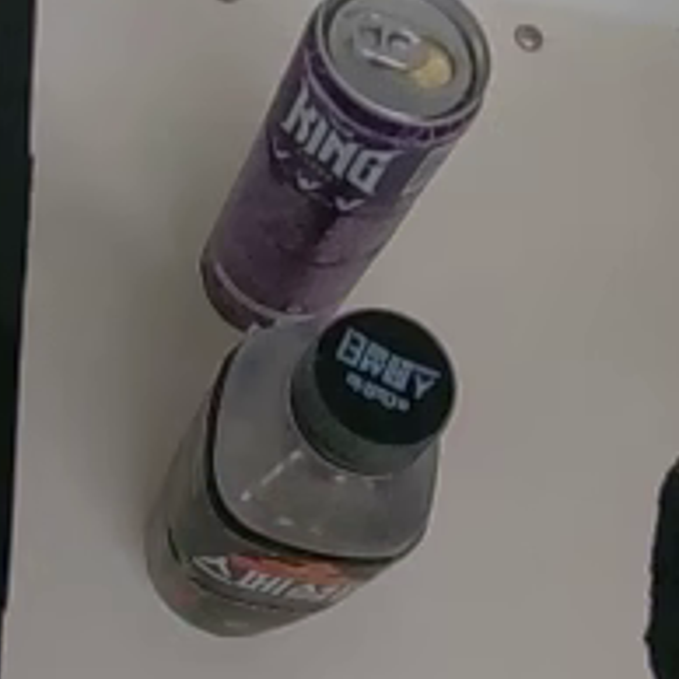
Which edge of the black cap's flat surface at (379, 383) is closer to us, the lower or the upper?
Lower

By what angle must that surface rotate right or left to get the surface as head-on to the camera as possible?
Turn it left by 19°

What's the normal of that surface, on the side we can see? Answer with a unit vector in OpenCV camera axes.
(0.28, -0.39, -0.88)

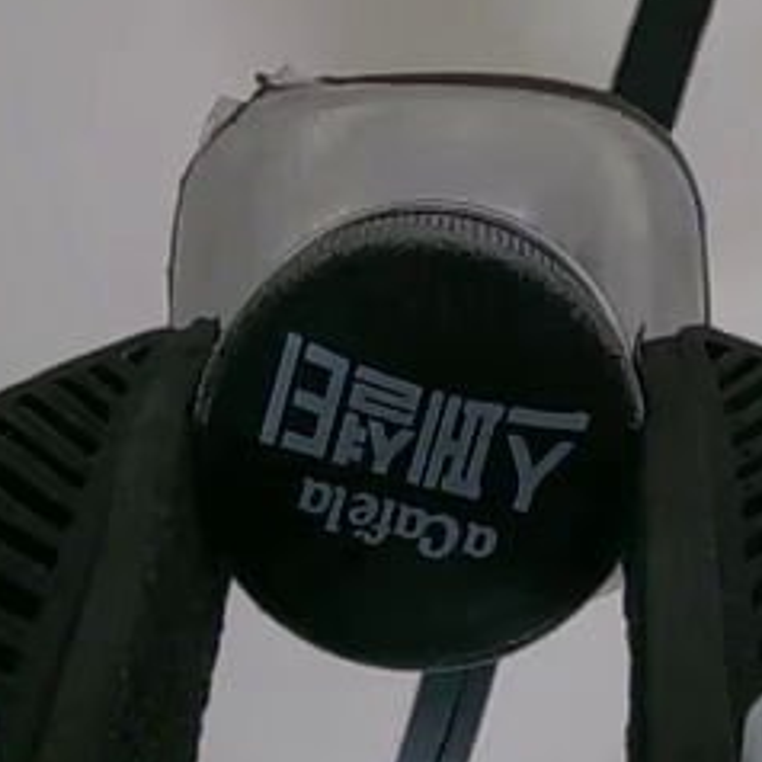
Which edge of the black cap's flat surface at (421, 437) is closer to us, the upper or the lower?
Upper

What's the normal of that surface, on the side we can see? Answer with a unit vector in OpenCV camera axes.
(-0.13, 0.21, -0.97)

